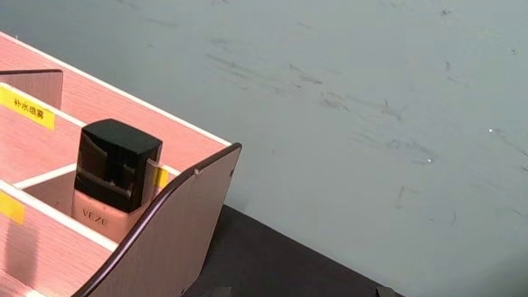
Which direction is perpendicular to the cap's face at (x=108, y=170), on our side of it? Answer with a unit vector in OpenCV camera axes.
[-0.24, 0.29, -0.93]
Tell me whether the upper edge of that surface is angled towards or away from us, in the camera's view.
towards
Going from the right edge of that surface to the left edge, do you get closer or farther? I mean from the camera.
farther
